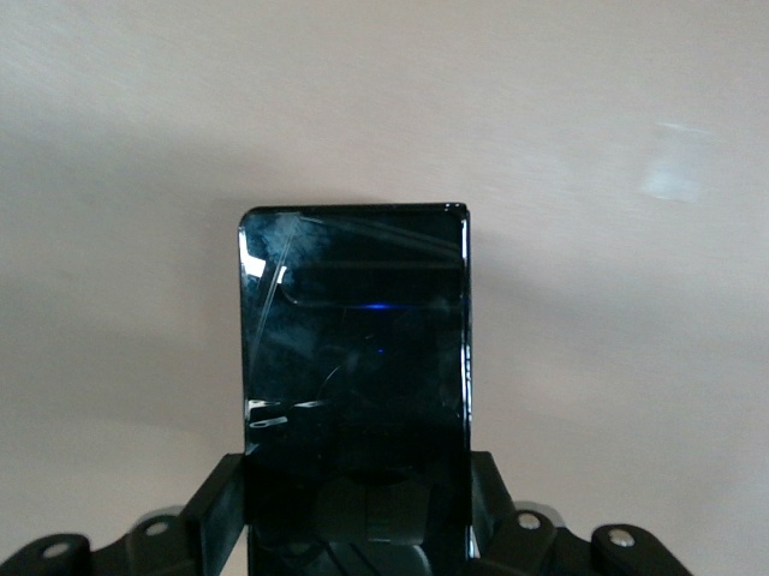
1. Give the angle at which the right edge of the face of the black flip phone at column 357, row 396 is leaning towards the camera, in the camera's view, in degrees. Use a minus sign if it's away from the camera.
6
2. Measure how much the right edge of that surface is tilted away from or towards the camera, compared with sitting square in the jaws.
towards by 2°
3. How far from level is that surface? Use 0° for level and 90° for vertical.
14°
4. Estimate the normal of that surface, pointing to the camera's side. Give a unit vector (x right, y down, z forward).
(-0.04, 0.02, -1.00)
